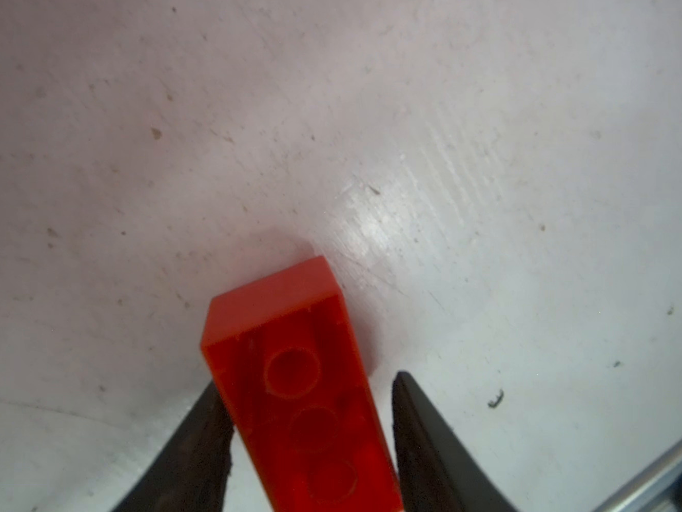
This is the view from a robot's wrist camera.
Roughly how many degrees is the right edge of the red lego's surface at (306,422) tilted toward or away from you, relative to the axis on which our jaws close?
10 deg away from me.
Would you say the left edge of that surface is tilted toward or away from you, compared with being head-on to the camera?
Toward me.
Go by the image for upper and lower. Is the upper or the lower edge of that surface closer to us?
The upper edge.
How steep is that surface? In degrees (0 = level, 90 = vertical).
4 deg.
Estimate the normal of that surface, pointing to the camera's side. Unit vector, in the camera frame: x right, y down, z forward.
[0.26, 0.29, -0.92]
